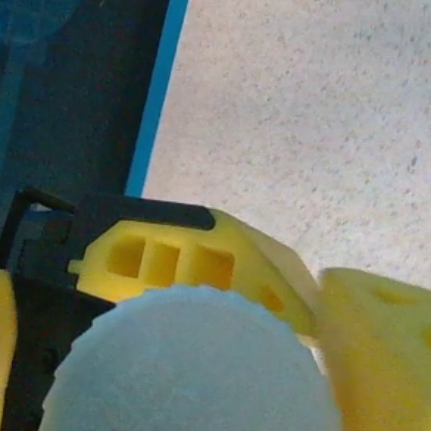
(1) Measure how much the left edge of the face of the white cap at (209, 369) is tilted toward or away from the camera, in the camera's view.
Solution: 3° toward the camera
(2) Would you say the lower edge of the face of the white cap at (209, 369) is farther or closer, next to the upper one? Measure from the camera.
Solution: closer
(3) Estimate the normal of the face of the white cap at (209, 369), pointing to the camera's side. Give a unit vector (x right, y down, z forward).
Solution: (0.05, -0.37, -0.93)
